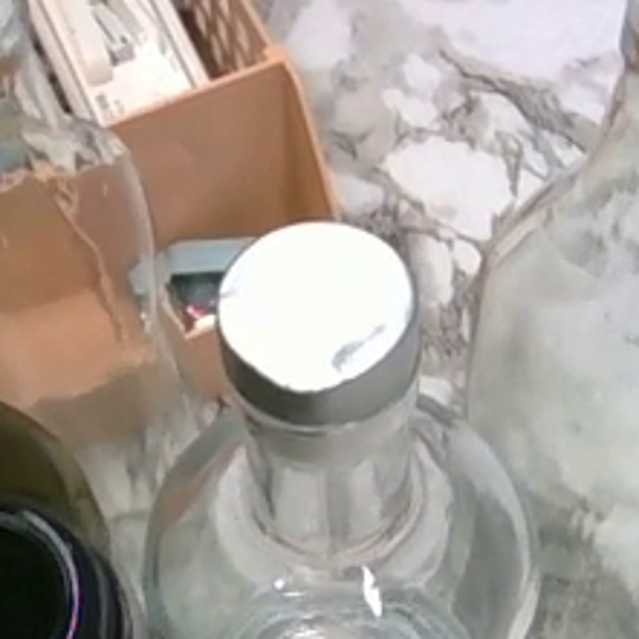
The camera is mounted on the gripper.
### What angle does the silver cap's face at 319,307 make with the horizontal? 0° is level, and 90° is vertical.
3°

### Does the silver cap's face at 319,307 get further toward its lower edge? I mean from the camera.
no

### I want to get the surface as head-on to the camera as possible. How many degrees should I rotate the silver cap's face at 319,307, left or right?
turn it 4° right

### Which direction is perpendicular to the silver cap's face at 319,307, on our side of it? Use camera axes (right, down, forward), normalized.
[-0.06, -0.55, -0.83]

